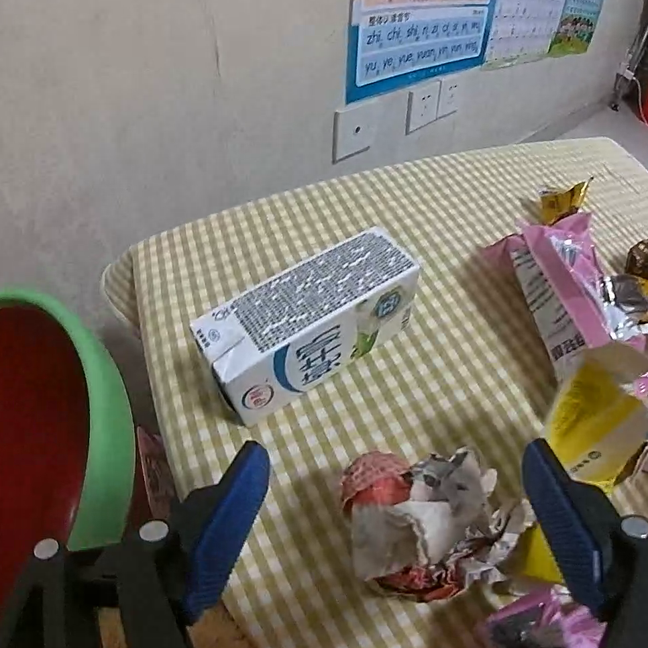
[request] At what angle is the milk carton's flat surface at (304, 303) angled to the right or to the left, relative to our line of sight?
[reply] Left by 5 deg
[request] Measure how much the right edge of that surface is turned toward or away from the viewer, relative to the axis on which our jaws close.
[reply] Away by 6 deg
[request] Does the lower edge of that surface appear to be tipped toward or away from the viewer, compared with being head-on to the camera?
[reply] Toward
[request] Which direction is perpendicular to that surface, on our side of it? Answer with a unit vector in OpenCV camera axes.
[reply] x=-0.03, y=-0.58, z=-0.82
